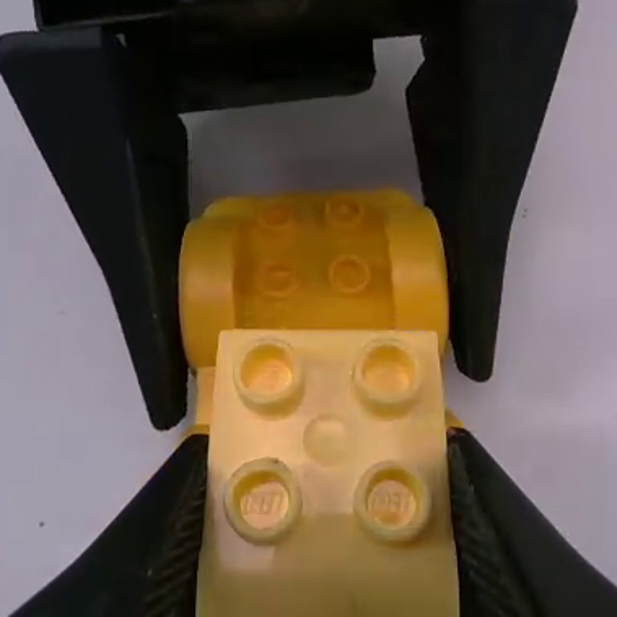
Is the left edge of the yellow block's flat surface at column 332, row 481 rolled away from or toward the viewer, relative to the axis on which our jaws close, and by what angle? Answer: 0°.
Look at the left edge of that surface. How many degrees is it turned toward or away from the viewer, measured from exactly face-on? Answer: 0°.
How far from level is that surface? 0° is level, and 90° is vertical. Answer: 3°.
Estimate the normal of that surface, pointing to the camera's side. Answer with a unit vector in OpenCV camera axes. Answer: [-0.03, -0.31, -0.95]
